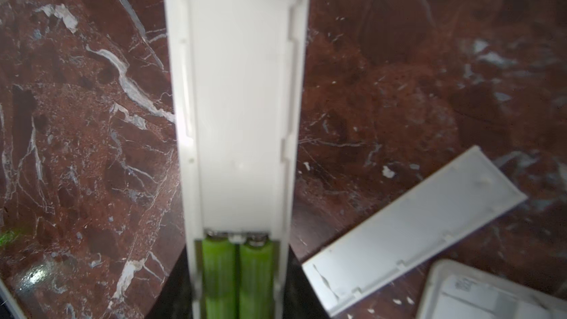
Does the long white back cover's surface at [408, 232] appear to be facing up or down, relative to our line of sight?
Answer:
down
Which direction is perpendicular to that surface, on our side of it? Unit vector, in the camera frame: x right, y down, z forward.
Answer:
[-0.05, 0.20, -0.98]
